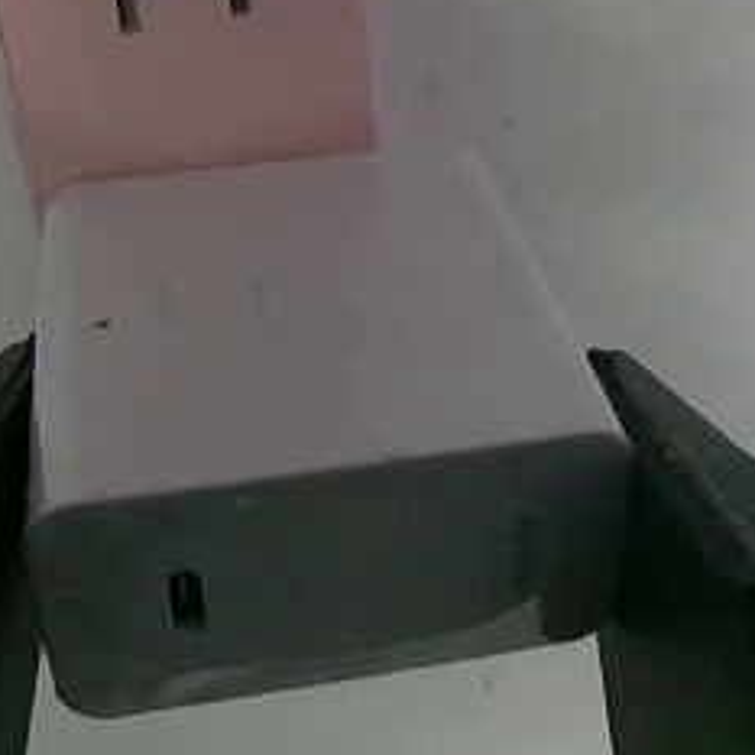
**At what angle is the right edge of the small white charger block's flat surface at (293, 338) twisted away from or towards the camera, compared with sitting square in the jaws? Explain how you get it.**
Normal (right, down, forward): [-0.01, -0.78, -0.63]
Line between the fingertips: [1.00, 0.01, -0.01]
Result: Towards by 1°

